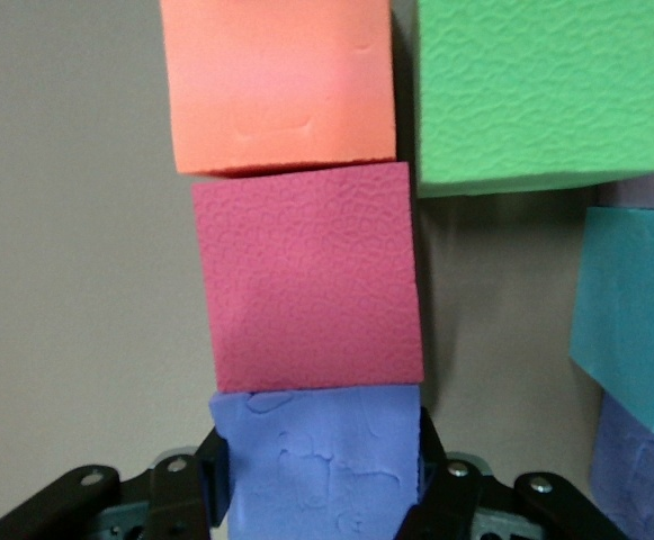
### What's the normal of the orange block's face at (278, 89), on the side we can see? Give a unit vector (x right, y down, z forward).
[-0.15, 0.15, -0.98]

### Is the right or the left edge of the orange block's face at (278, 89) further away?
the left edge

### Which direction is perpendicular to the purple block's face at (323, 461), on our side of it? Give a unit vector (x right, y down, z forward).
[-0.14, 0.10, -0.99]

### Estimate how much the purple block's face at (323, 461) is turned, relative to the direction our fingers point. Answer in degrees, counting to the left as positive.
4

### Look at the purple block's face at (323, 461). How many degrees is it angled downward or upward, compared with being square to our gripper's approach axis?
1 deg downward

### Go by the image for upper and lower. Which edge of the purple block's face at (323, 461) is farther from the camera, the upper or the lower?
the lower edge

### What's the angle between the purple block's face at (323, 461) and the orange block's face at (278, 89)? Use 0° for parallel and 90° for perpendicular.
3 deg

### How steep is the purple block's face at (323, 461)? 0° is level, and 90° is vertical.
4 deg

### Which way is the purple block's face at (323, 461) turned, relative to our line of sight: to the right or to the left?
to the left

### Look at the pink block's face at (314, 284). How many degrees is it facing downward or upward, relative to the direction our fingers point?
2 deg downward

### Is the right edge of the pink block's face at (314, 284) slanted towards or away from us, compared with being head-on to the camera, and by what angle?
10 deg towards us

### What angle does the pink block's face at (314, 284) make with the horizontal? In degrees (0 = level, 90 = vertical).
3 deg

